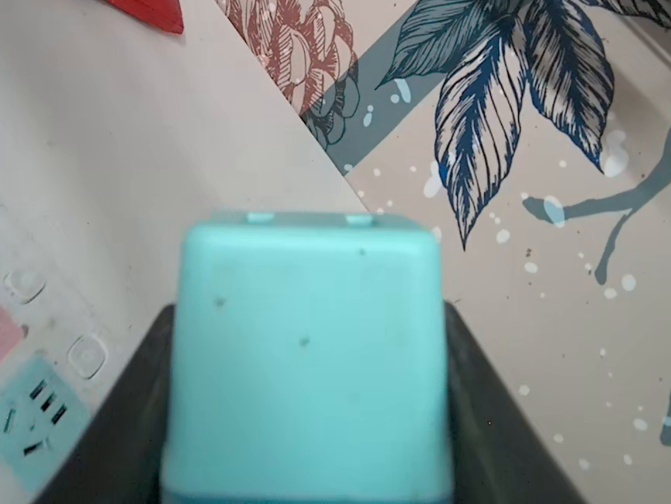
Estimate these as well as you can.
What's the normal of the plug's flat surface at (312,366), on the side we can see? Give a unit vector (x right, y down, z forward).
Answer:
[0.11, 0.09, -0.99]
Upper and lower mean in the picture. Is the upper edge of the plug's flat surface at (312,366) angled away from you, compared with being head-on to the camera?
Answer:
No.
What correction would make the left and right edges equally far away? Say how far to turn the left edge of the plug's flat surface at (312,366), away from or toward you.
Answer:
Turn it away from me by 4 degrees.
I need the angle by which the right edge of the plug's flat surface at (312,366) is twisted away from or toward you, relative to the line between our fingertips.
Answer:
Away by 3 degrees.
